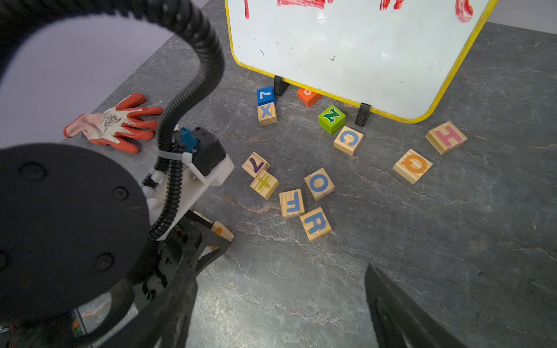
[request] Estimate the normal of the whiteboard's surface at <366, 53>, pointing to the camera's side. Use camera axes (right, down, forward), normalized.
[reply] (-0.60, 0.53, -0.60)
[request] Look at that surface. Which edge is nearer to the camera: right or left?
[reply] Right.
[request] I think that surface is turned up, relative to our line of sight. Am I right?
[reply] No.
